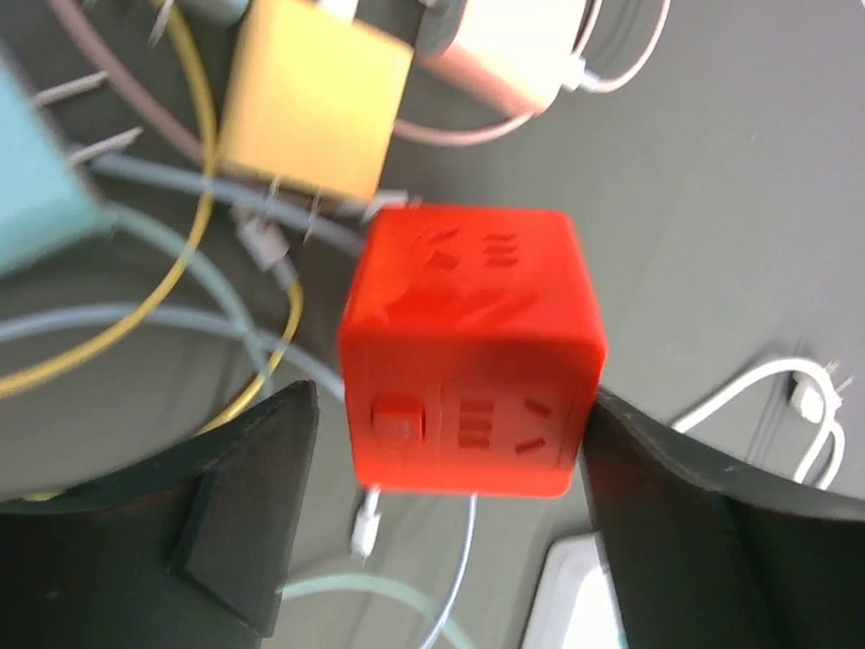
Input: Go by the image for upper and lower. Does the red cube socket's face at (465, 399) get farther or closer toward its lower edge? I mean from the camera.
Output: farther
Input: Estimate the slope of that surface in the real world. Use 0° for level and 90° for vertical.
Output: 37°
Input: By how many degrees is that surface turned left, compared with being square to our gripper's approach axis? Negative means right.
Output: 0
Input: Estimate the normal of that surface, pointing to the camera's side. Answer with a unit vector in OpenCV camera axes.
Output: x=-0.02, y=0.59, z=-0.81
